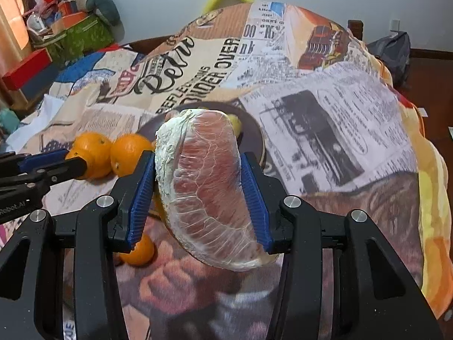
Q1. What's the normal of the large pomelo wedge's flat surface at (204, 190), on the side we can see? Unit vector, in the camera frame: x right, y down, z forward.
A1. x=0.52, y=0.09, z=-0.85

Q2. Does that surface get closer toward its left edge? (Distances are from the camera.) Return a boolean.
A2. true

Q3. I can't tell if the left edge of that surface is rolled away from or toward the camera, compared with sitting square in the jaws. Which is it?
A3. toward the camera

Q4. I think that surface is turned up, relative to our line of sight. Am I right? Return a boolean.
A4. false

